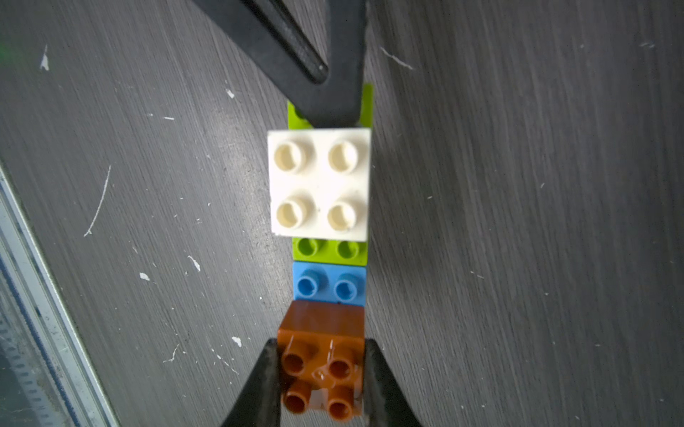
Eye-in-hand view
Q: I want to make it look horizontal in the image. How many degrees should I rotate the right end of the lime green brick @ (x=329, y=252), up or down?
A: turn it up by 7 degrees
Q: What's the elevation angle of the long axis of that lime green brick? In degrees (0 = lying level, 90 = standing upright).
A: 7 degrees
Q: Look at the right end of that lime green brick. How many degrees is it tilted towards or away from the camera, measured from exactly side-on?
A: towards the camera by 5 degrees
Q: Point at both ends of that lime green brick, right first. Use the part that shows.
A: (x=367, y=256) and (x=291, y=247)
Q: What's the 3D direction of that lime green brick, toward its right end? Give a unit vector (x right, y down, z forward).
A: [0.99, 0.10, -0.04]
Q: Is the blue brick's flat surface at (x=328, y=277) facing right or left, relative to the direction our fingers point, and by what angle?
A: left by 7 degrees
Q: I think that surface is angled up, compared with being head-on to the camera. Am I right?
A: nope
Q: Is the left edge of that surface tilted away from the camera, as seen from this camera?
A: yep
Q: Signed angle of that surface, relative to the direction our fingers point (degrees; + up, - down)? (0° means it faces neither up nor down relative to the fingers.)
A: 10
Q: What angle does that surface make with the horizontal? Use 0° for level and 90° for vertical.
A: 6 degrees
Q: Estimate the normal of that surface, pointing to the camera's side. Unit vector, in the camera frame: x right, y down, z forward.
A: [-0.10, 0.27, -0.96]
